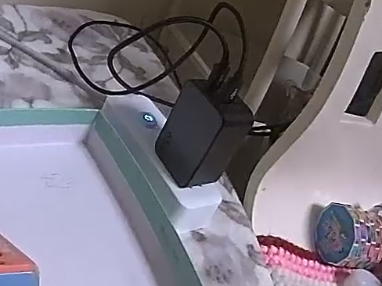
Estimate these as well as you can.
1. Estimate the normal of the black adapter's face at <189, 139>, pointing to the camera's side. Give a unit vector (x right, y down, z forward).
x=-0.65, y=0.11, z=-0.75
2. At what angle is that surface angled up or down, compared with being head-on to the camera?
8 deg down
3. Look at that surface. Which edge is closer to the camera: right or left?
the right edge
